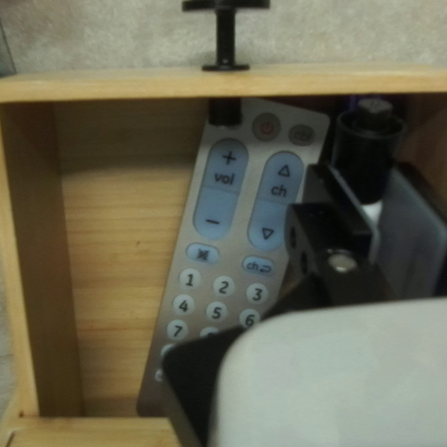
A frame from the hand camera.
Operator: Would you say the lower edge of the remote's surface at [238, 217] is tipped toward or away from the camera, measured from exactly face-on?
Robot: Away
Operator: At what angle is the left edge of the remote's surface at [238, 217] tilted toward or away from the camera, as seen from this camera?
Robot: Toward by 4°
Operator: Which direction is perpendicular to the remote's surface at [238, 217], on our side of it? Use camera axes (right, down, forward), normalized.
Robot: (0.04, 0.32, -0.95)
